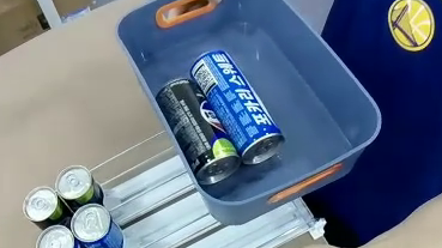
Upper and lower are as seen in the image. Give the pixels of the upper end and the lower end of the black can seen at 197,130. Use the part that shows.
170,82 and 224,179
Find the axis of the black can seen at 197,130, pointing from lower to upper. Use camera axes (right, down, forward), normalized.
x=-0.43, y=-0.75, z=0.50
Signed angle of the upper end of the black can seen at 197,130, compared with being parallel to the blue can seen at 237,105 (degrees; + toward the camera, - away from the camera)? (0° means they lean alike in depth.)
1
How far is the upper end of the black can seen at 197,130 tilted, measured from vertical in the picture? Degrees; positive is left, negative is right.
29
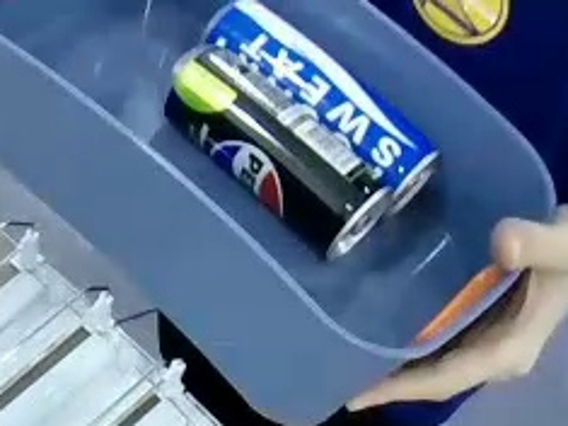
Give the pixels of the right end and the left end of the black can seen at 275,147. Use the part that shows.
370,231 and 175,69
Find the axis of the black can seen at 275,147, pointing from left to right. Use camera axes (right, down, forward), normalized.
x=0.73, y=0.64, z=-0.22
